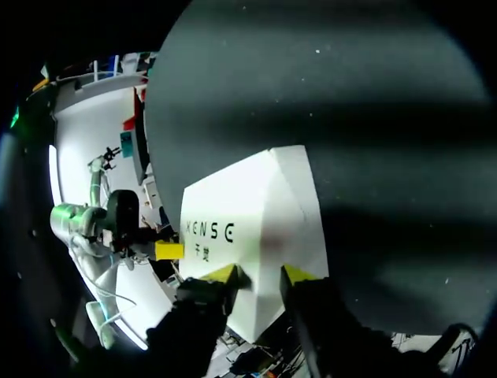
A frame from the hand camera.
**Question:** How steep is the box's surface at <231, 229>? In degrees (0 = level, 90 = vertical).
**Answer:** 26°

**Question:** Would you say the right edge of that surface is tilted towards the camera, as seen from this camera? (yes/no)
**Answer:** Yes

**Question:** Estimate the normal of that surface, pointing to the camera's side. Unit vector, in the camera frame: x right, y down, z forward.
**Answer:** (-0.78, -0.18, -0.60)

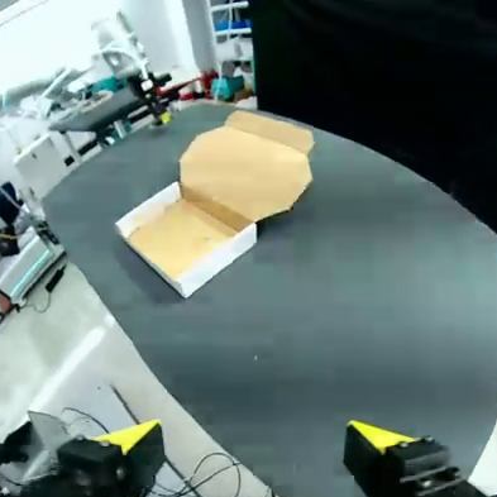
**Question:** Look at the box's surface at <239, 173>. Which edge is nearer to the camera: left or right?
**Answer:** The right edge

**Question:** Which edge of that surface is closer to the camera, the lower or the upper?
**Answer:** The lower edge

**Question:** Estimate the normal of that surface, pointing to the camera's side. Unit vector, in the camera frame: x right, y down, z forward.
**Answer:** (-0.40, -0.28, -0.87)

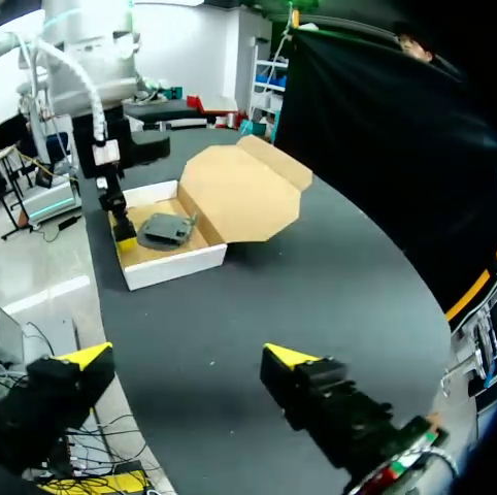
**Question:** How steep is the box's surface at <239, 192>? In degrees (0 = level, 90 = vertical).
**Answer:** 29°

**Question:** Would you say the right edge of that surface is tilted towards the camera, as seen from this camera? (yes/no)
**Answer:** Yes

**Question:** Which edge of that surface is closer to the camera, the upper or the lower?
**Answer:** The lower edge

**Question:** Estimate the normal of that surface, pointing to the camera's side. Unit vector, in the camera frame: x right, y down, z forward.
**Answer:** (-0.20, -0.50, -0.84)

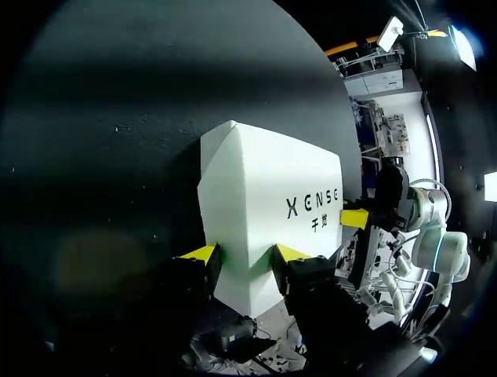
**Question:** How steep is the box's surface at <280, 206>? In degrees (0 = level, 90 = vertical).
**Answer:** 0°

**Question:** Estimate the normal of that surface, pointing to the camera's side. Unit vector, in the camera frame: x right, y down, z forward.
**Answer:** (0.66, -0.02, -0.75)

